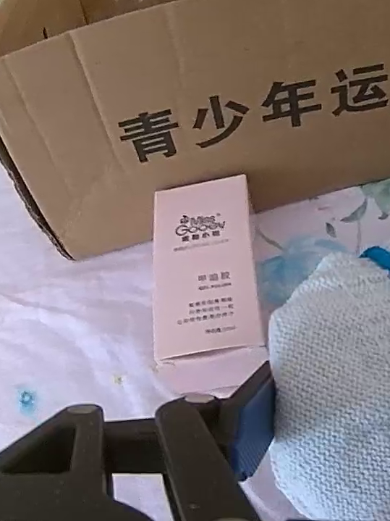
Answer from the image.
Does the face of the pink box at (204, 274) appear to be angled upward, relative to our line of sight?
yes
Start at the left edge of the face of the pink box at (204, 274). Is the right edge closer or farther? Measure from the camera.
closer
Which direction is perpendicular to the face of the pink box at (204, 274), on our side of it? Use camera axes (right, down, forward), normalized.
(-0.24, -0.60, -0.77)
